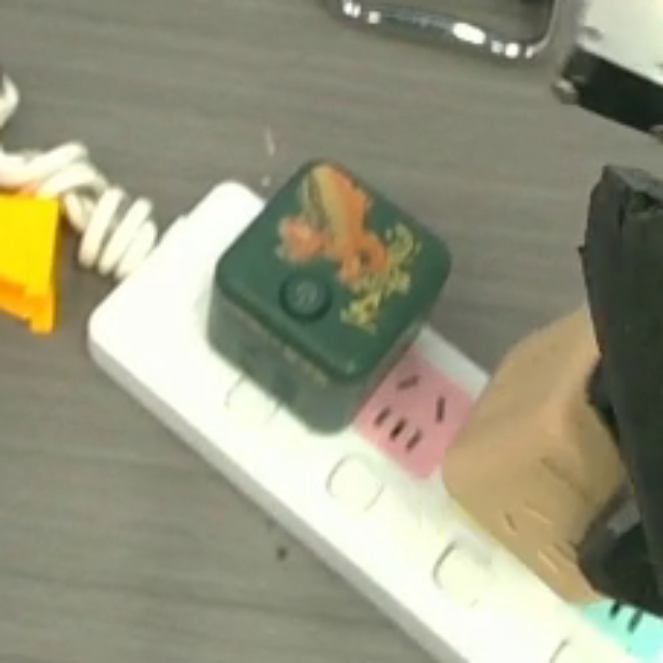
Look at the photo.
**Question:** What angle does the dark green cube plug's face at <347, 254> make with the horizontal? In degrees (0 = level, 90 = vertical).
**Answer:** 2°

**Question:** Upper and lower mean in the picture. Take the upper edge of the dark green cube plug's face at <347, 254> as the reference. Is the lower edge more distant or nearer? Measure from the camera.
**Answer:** Nearer

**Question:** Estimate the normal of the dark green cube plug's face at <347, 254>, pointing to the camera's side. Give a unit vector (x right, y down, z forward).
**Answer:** [0.14, -0.33, -0.93]

